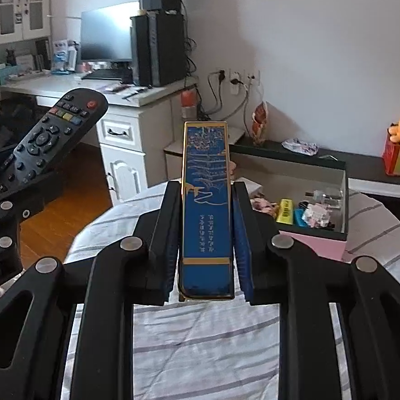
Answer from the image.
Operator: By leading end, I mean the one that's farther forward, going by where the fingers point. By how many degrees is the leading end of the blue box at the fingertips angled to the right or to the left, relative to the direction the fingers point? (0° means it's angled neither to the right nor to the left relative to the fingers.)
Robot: 1 degree right.
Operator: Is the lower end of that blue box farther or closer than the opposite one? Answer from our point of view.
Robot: Closer.
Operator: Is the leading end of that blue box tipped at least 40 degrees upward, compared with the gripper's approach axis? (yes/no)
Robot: No.
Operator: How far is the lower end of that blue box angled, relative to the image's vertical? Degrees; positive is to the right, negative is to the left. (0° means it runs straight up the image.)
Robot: 0
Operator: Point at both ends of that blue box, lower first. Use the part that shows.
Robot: (205, 299) and (206, 121)
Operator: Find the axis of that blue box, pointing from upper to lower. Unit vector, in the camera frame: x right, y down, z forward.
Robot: x=-0.02, y=0.89, z=-0.46
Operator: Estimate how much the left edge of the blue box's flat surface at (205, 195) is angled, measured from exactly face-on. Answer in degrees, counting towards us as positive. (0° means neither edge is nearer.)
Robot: -1
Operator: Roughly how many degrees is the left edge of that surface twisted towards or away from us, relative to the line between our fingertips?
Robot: 1 degree away.
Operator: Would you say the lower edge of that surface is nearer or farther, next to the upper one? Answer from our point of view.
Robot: Nearer.
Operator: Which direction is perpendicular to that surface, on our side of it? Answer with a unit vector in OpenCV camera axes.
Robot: x=-0.03, y=-0.48, z=-0.88
